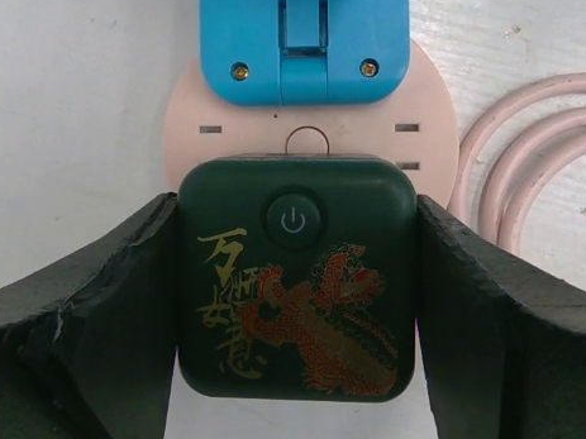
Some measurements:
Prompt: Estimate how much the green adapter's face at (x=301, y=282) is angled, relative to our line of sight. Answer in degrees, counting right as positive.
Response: -5

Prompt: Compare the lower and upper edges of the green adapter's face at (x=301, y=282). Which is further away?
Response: Lower.

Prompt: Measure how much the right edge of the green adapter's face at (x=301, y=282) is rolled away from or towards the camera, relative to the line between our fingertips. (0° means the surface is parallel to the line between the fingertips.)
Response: Towards by 4°.

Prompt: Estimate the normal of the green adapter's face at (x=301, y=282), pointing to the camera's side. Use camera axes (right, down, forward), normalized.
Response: x=-0.11, y=0.10, z=-0.99

